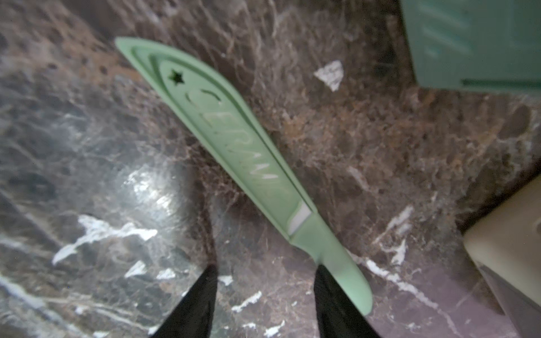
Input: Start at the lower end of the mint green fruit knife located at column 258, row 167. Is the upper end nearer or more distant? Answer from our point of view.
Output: nearer
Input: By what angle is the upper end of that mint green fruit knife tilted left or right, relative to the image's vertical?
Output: left by 39°
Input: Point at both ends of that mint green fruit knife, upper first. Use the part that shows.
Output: column 136, row 20 and column 373, row 308
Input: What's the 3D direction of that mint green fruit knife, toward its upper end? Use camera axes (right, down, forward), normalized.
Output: x=-0.57, y=-0.68, z=-0.45
